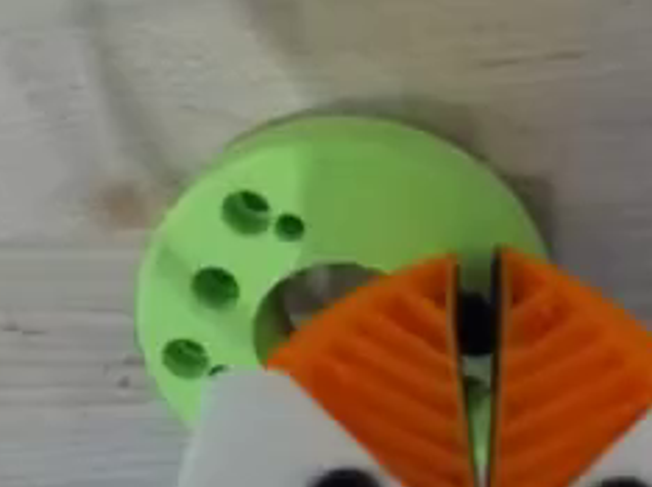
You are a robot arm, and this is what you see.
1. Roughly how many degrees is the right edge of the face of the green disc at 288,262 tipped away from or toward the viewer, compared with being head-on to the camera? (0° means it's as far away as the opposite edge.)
toward by 18 deg
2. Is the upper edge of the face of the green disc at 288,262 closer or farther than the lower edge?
closer
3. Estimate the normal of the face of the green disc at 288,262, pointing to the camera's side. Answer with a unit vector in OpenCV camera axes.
x=-0.25, y=0.30, z=-0.92
